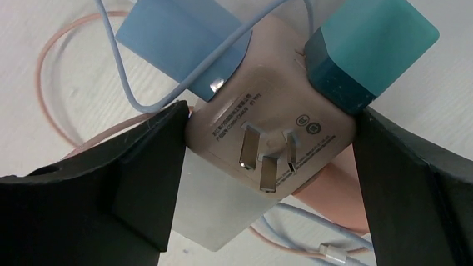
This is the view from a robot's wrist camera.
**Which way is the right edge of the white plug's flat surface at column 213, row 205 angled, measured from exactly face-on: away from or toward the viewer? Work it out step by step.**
Normal (right, down, forward): x=-0.15, y=0.62, z=-0.77
Result: toward

